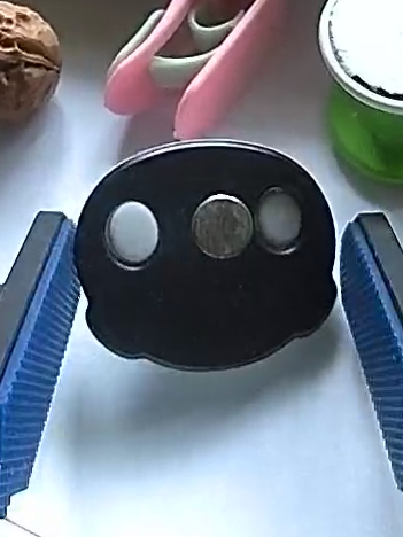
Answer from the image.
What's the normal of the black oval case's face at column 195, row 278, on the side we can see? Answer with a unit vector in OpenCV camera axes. x=0.02, y=0.24, z=-0.97
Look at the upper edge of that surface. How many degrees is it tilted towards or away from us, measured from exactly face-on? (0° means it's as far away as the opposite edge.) towards by 15°
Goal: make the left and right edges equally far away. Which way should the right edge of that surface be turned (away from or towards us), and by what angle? turn it towards us by 1°
